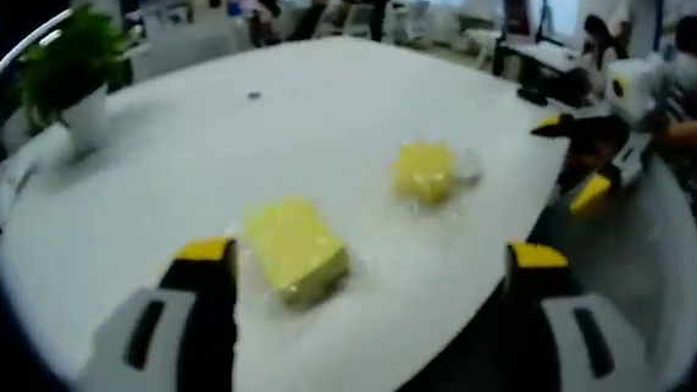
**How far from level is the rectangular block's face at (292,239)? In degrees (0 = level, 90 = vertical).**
2°

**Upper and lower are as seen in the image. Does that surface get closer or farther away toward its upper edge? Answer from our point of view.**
farther away

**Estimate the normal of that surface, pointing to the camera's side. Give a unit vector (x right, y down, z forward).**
(-0.01, -0.73, -0.69)

